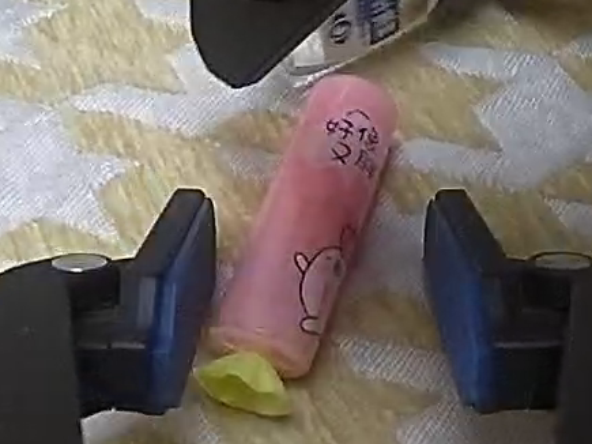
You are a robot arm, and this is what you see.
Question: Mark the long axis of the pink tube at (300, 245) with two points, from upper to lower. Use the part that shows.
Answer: (368, 81) and (230, 409)

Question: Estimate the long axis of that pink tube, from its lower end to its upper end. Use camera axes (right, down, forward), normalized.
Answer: (0.36, -0.85, 0.37)

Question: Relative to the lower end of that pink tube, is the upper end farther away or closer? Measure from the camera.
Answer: Farther away

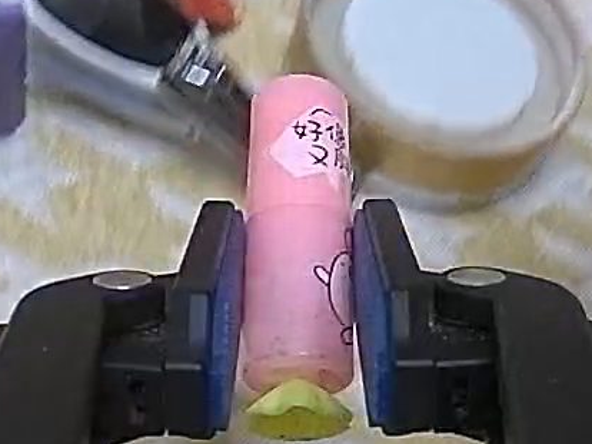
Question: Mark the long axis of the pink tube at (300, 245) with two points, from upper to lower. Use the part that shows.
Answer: (299, 75) and (301, 415)

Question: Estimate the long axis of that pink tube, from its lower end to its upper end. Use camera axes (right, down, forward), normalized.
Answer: (0.00, -0.83, 0.55)

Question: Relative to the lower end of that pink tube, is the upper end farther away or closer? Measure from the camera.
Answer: Farther away

